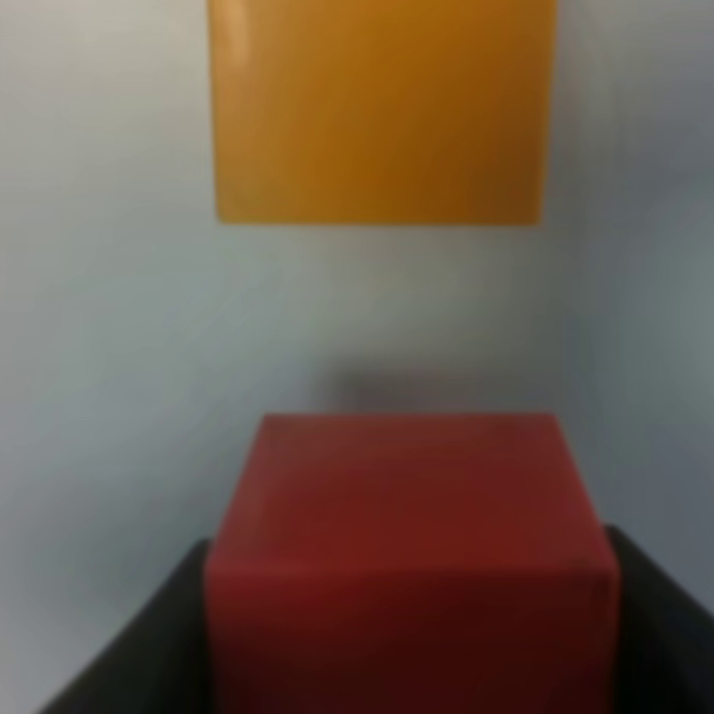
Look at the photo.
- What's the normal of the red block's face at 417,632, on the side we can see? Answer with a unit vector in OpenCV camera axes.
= [0.00, 0.25, -0.97]
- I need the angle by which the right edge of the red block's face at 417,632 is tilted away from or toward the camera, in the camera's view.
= 4° away from the camera
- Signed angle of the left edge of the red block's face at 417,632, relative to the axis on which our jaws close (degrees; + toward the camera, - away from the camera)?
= 0
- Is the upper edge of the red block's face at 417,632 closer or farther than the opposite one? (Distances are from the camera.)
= closer
